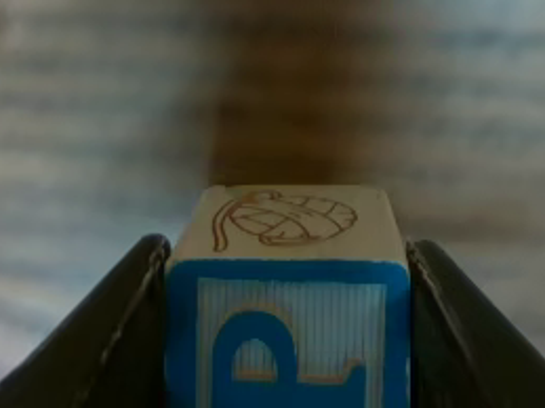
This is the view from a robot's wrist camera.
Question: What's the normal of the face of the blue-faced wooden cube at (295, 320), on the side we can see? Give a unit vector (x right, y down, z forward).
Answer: [0.02, 0.25, -0.97]

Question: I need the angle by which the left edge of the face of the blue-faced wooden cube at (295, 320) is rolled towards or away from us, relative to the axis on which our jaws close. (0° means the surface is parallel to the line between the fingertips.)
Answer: Towards by 3 degrees.

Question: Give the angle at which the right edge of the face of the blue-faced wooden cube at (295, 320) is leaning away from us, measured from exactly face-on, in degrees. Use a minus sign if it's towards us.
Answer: 3

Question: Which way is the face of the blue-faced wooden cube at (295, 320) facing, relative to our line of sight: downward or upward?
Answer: Down.

